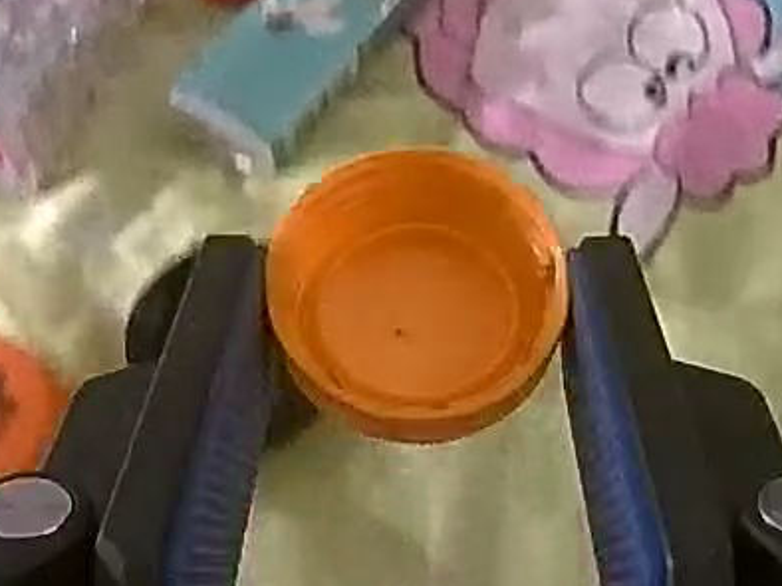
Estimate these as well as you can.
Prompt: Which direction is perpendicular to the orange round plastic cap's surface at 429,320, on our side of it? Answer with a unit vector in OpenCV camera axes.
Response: (-0.12, -0.39, -0.91)

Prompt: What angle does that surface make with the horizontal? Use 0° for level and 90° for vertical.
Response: 8 degrees

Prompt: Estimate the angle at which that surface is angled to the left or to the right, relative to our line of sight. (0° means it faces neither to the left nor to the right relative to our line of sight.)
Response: Left by 6 degrees

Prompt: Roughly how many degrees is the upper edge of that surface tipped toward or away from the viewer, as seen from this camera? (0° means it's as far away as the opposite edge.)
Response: Away by 22 degrees

